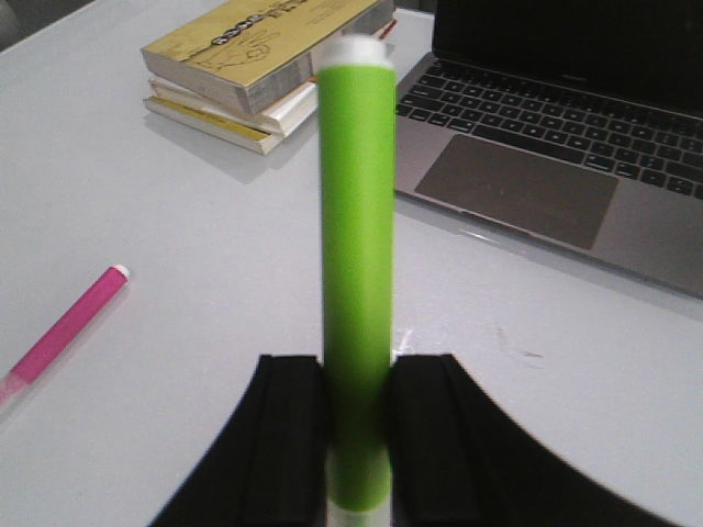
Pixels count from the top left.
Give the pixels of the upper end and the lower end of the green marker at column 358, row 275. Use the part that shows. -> column 359, row 35 and column 357, row 525
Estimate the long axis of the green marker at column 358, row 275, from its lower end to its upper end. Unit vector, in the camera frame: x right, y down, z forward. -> x=0.00, y=-0.96, z=-0.29
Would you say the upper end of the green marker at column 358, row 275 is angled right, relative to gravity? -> yep
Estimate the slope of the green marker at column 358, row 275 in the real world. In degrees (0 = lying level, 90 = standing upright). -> 56 deg
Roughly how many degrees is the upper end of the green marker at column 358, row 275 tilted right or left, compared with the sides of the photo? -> 0 deg
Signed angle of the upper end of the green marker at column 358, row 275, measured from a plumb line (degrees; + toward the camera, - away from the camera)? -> -33
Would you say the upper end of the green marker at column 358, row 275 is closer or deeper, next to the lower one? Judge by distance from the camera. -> closer
